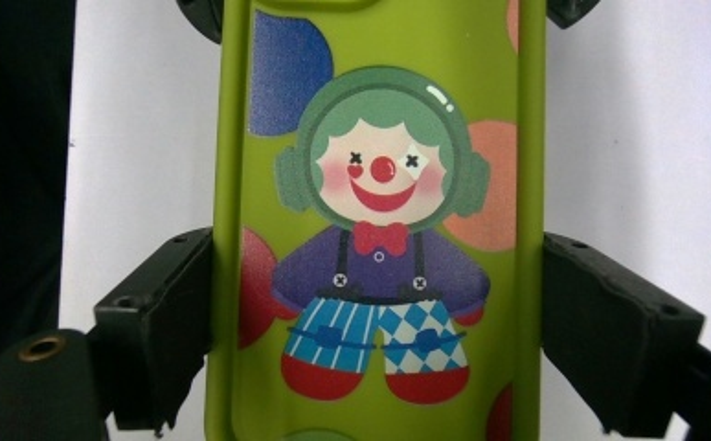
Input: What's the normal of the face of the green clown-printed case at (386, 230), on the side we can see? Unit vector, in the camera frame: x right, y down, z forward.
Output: (0.04, -0.04, -1.00)
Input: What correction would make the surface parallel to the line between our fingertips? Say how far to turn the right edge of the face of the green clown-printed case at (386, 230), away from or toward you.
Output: turn it 1 deg away from me
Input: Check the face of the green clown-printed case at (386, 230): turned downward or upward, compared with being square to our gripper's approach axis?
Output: up
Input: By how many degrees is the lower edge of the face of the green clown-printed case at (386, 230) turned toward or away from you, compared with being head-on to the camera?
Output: 1 deg toward
